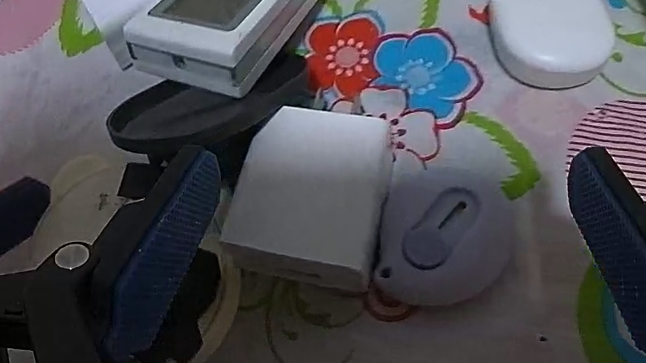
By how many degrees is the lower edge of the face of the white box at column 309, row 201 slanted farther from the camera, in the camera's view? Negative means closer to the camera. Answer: -22
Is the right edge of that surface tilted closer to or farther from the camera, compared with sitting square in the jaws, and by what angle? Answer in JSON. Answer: {"direction": "farther", "degrees": 1}
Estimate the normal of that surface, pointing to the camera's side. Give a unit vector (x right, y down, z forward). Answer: (-0.10, -0.41, -0.91)
